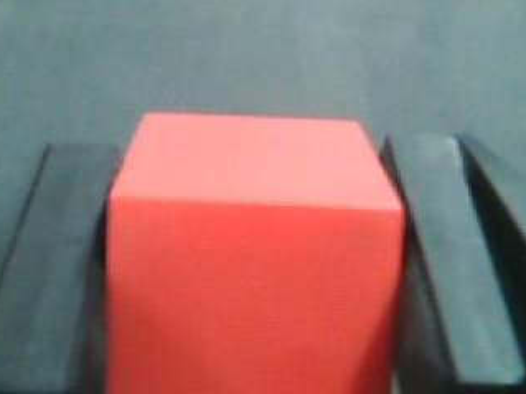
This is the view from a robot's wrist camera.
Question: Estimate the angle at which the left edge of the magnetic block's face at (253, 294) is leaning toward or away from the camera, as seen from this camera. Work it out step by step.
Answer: Normal (right, down, forward): [0.02, 0.45, -0.89]
Result: 1° toward

